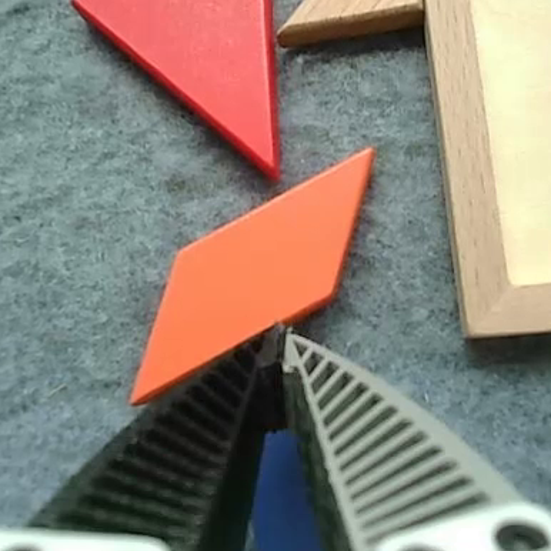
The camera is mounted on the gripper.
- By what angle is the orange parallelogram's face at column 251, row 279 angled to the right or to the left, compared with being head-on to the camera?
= 12 degrees left
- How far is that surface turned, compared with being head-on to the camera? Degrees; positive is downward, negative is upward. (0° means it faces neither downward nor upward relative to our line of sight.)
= -11
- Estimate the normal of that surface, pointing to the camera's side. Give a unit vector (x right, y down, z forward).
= x=-0.17, y=-0.18, z=-0.97
